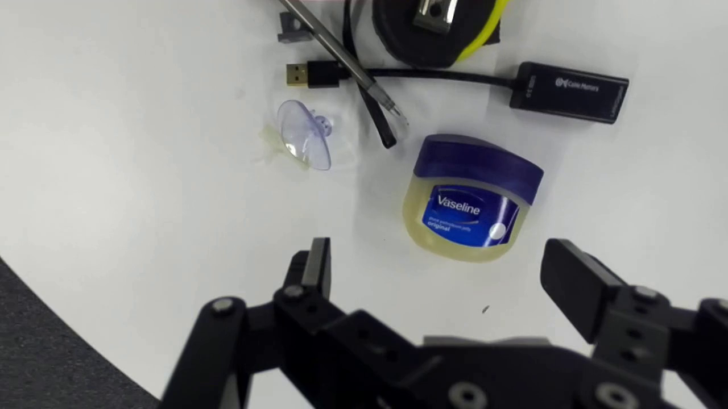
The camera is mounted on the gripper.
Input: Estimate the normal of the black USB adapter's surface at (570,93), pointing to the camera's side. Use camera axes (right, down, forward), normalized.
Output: [0.01, 0.30, -0.95]
